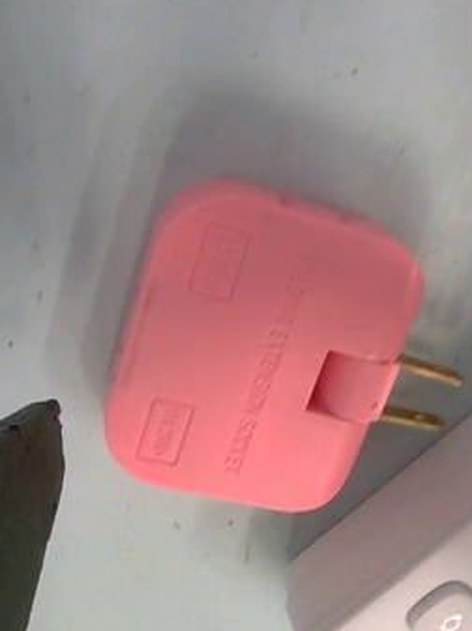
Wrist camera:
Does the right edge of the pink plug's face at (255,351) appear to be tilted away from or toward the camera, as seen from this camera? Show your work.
Normal (right, down, forward): x=0.13, y=0.36, z=-0.92
Result: Away from the camera.
